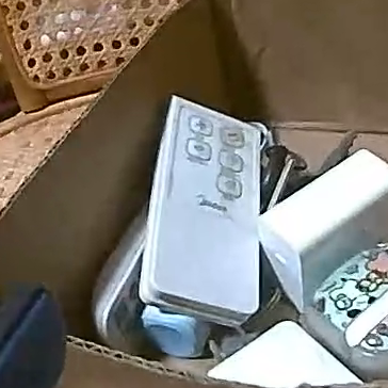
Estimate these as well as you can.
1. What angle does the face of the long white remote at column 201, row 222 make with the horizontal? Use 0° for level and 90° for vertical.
36°.
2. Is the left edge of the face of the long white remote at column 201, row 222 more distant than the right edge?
Nope.
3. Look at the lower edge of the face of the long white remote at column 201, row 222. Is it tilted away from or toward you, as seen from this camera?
Toward.
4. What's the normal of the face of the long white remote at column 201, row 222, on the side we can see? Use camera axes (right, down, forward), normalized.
(0.39, -0.51, -0.76)
